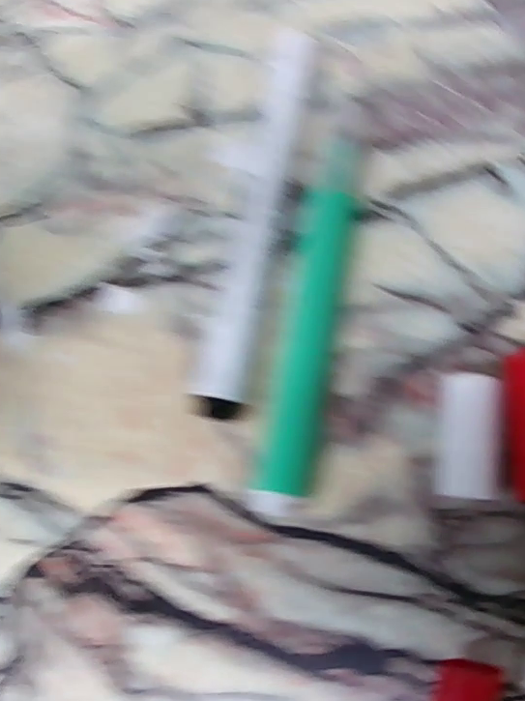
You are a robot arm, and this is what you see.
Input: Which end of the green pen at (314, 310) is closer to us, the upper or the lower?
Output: Lower.
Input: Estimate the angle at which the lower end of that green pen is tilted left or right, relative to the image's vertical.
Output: Left by 11°.
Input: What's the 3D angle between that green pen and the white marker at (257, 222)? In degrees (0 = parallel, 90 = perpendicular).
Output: 1°.
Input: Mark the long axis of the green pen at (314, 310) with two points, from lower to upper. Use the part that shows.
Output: (275, 516) and (351, 108)
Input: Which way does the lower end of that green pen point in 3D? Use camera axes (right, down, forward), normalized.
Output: x=-0.19, y=0.95, z=-0.24
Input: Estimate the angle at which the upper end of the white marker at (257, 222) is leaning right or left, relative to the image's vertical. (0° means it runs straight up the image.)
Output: Right by 13°.
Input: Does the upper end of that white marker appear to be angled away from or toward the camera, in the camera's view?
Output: Away.
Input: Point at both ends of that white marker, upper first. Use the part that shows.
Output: (303, 32) and (215, 418)
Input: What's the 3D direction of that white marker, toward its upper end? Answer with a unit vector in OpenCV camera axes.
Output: x=0.19, y=-0.96, z=0.22
